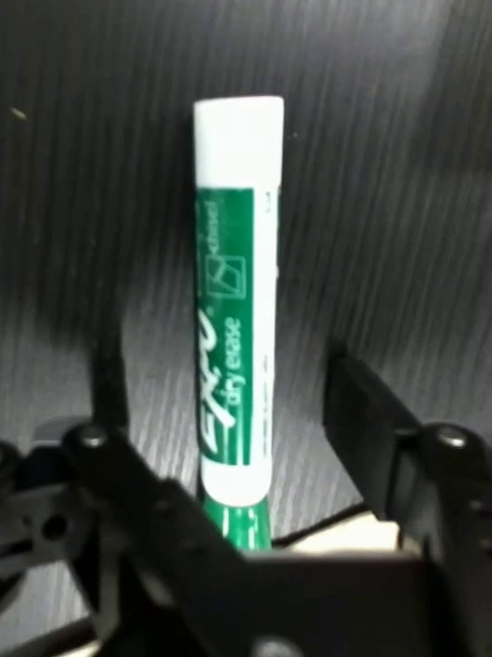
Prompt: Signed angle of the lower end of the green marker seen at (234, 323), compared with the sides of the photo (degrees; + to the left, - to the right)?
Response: 0

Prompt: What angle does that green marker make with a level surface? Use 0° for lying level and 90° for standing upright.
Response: 3 degrees

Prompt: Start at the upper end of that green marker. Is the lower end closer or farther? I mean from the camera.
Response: Farther

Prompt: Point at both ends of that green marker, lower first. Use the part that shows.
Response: (235, 549) and (234, 98)

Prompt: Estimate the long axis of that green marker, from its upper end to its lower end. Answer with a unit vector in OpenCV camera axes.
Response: x=0.00, y=0.95, z=0.32

